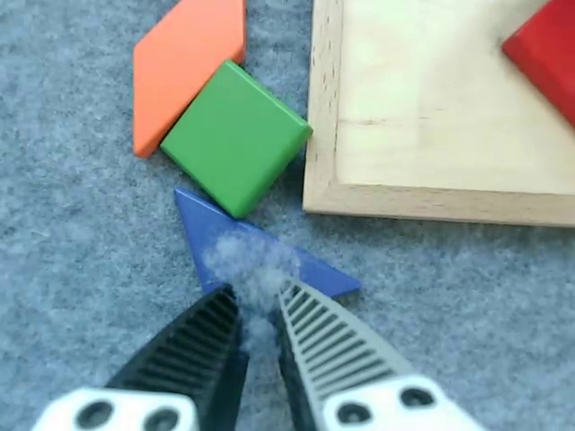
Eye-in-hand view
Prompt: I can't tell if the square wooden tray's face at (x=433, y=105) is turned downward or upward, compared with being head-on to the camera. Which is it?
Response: Upward

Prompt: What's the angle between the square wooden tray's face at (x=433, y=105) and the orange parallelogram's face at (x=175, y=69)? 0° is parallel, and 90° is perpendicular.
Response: 5°

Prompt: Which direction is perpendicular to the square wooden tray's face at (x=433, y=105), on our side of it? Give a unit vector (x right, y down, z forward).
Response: (-0.02, -0.09, -1.00)

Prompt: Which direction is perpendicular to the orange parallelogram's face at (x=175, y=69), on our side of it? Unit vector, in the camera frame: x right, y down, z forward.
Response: (-0.10, -0.07, -0.99)

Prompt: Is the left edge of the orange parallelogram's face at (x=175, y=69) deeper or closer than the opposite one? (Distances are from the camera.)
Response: Deeper

